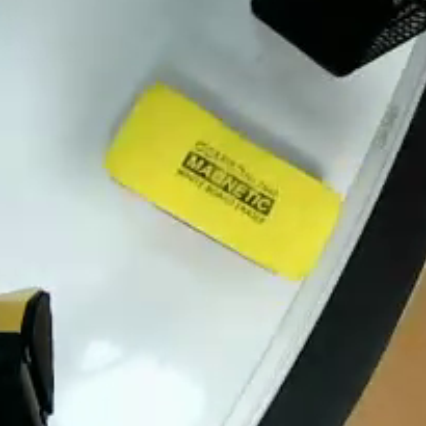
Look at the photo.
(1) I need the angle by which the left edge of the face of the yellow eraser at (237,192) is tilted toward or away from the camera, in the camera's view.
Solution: 11° toward
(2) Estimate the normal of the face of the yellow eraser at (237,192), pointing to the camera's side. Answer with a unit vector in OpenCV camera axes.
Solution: (0.13, 0.05, -0.99)
